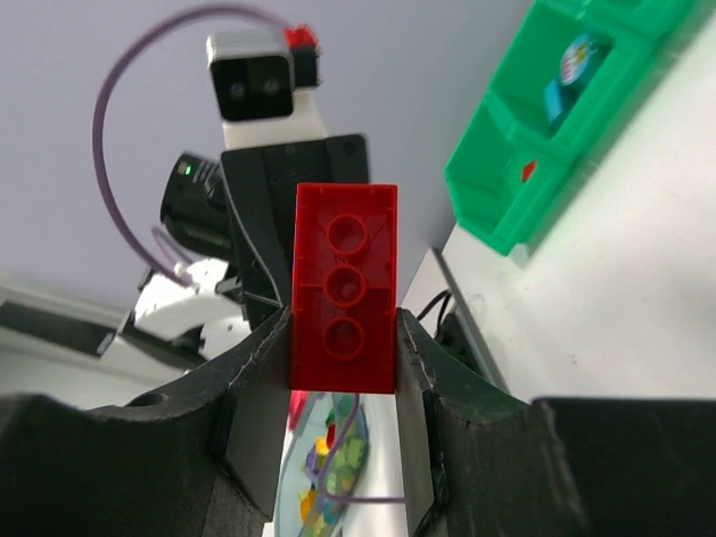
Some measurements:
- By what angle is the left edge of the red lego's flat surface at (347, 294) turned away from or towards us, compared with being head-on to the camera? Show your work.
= Normal (right, down, forward): x=-0.04, y=-0.12, z=-0.99
Result: 4 degrees away
